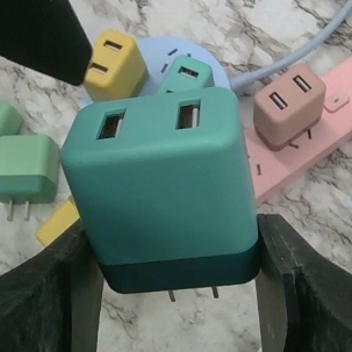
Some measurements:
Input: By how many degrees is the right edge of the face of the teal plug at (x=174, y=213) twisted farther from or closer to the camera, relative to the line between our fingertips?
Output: closer to the camera by 1°
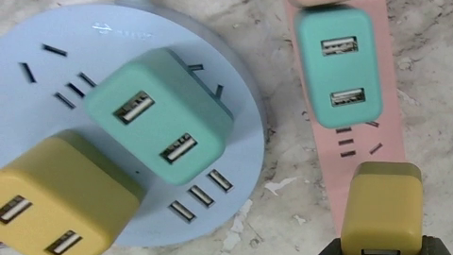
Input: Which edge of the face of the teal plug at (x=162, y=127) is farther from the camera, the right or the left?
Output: the left edge
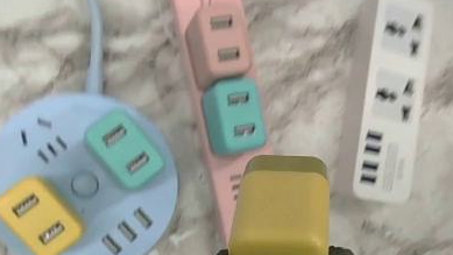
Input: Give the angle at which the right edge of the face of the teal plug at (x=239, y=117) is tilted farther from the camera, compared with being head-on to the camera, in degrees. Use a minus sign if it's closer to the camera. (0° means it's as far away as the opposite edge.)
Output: 15
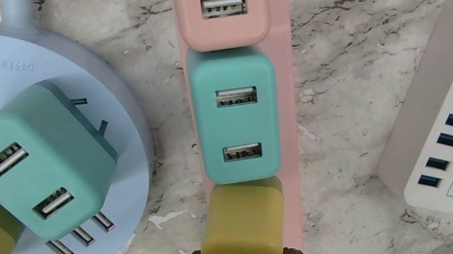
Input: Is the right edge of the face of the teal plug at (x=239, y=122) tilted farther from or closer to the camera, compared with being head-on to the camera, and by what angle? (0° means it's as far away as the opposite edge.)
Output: farther from the camera by 7°
